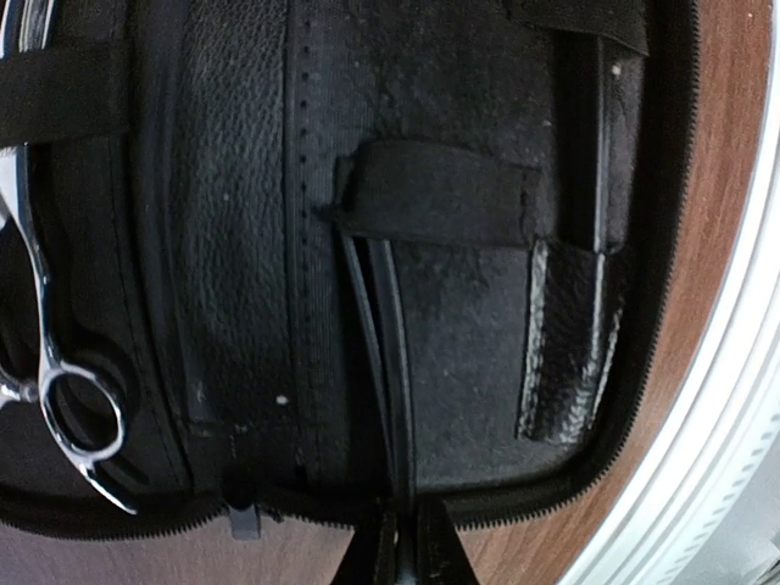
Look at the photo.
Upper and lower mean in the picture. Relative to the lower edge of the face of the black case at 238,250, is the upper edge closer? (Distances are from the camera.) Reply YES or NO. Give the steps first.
Normal (right, down, forward): (0.19, 0.32, -0.93)
Result: YES

